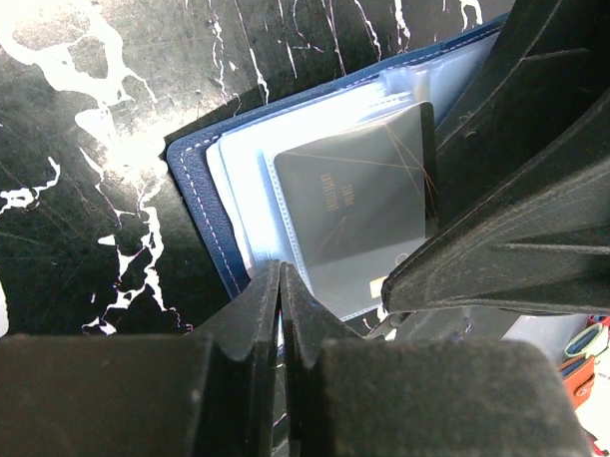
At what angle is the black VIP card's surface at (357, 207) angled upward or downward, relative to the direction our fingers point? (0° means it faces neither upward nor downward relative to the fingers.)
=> 20 degrees up
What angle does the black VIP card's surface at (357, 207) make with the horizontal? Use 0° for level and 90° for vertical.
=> 28 degrees
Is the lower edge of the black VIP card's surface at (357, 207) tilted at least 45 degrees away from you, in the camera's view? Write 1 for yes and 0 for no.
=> 0
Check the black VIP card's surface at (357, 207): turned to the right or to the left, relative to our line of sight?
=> right
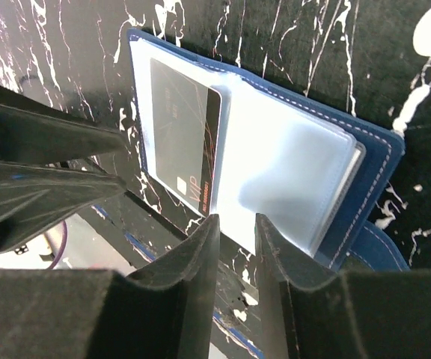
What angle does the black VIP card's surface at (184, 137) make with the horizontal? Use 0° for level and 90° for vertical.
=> 3 degrees
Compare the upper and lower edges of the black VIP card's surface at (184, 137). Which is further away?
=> lower
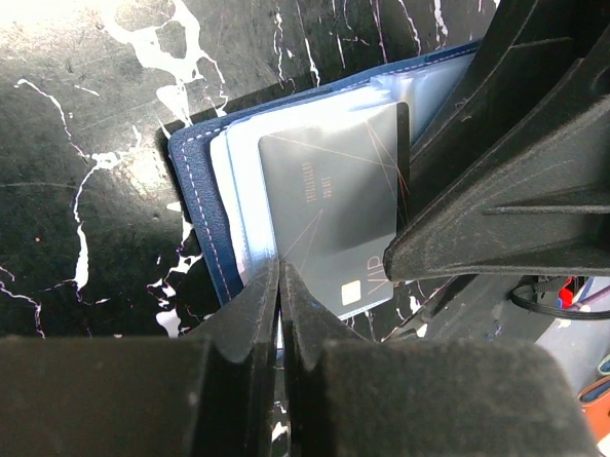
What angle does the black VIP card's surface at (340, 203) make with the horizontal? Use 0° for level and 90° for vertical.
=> 17 degrees
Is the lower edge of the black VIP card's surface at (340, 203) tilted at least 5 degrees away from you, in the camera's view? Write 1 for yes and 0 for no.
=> 1
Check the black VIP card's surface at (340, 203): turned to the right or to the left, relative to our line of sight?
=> right
